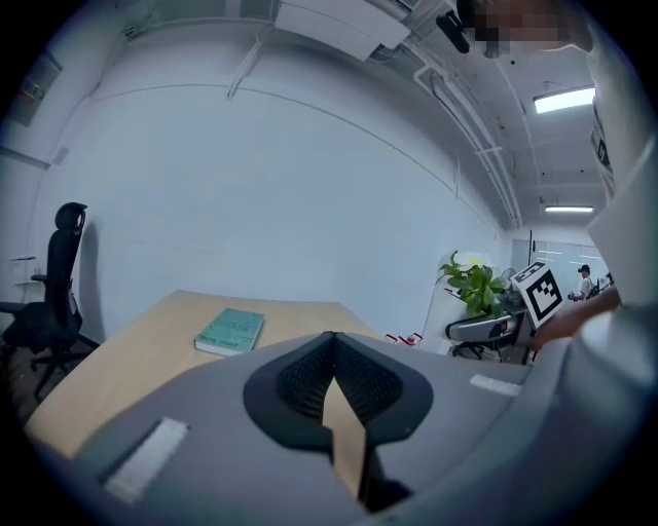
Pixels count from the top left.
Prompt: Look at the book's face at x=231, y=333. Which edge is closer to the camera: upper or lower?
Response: Lower

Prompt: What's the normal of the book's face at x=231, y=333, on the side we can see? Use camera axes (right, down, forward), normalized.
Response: [0.18, -0.98, -0.09]

